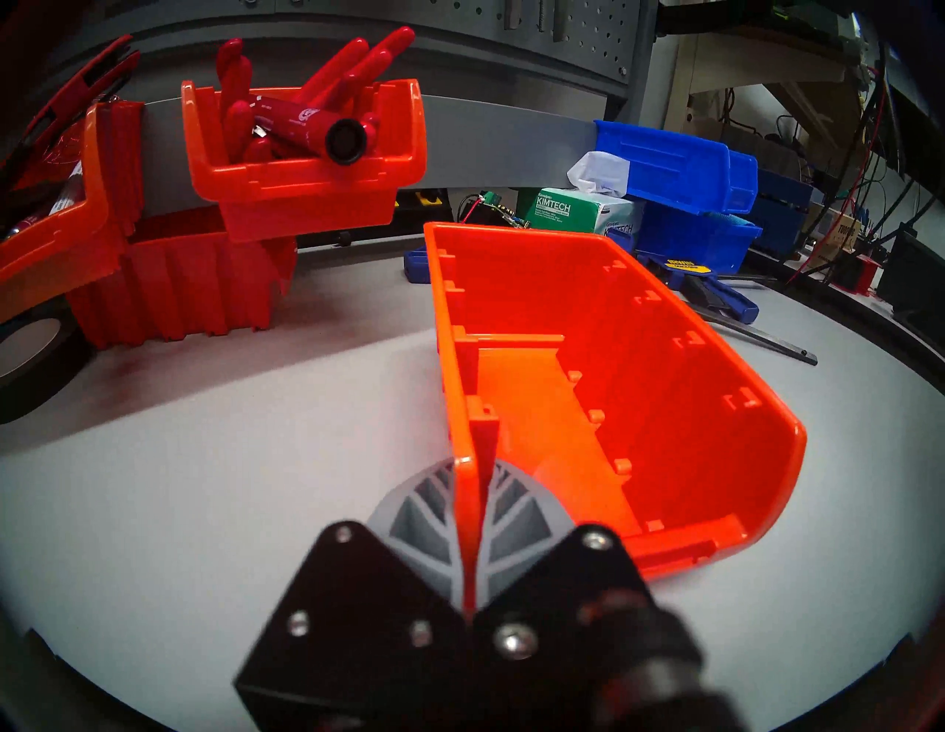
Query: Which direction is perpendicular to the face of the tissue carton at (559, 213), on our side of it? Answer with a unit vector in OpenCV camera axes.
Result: (-0.72, 0.31, -0.62)
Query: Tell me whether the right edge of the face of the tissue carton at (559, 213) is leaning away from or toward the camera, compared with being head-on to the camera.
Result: Toward
